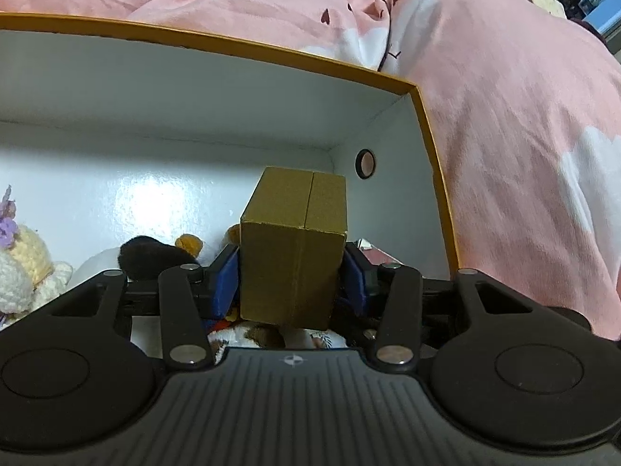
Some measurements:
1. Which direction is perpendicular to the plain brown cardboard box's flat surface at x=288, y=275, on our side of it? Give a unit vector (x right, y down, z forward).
(-0.09, 0.46, -0.88)
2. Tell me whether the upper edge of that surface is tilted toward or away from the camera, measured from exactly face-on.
toward
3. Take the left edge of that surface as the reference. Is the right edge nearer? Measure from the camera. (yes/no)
yes
